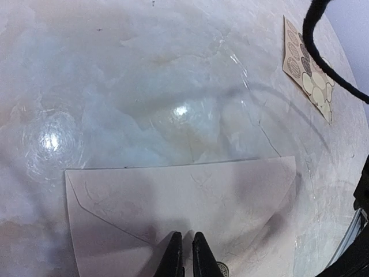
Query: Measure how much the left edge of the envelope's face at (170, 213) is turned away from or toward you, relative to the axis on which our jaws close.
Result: toward by 29 degrees
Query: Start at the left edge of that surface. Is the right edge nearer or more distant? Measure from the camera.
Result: more distant
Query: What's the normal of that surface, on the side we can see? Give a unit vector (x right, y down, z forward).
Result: x=0.47, y=-0.18, z=-0.86
